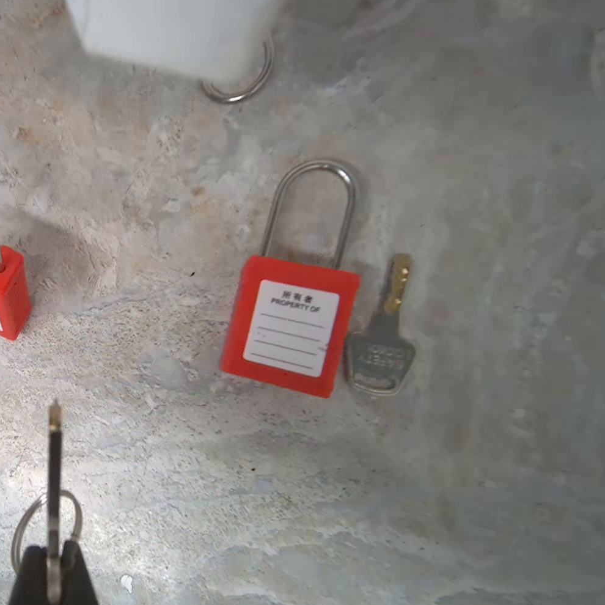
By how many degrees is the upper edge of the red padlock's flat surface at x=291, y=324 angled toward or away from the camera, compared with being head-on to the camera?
away from the camera by 3°
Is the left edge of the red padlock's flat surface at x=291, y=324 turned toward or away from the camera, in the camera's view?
toward the camera
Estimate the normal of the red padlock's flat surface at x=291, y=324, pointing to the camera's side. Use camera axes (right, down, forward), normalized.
[0.23, -0.09, -0.97]
